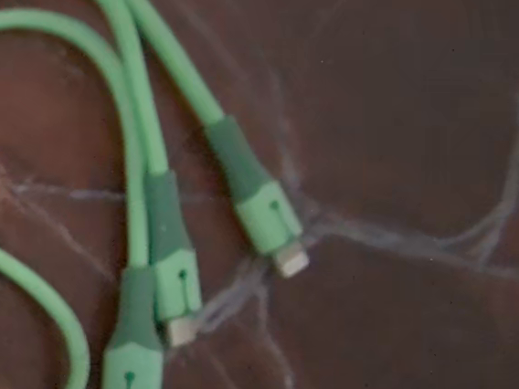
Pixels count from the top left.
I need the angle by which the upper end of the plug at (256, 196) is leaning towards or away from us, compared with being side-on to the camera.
towards by 11 degrees

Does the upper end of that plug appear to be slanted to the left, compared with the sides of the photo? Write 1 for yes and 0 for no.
1

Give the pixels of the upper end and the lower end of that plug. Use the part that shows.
(217, 120) and (296, 274)

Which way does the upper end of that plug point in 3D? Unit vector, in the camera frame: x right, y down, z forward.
x=-0.42, y=-0.89, z=-0.20

